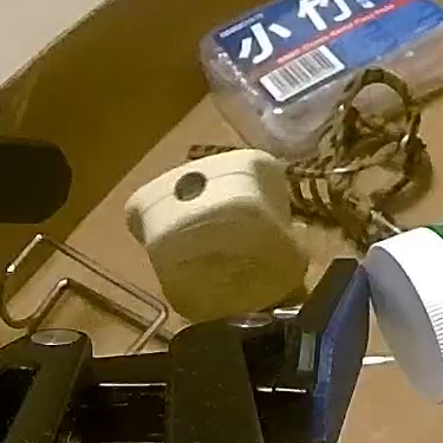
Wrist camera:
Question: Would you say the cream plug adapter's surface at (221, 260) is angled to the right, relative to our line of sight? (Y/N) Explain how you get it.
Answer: Normal (right, down, forward): [0.13, 0.63, -0.76]
Result: Y

